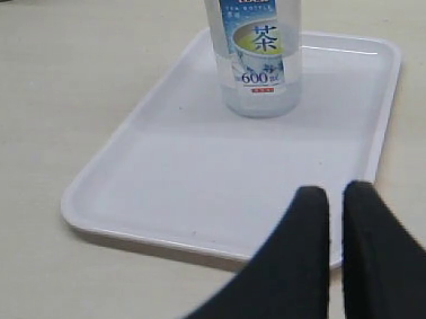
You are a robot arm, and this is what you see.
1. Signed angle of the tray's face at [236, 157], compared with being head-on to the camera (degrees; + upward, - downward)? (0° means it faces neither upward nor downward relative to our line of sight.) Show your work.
Normal (right, down, forward): (-0.12, -0.73, -0.67)
Result: 48
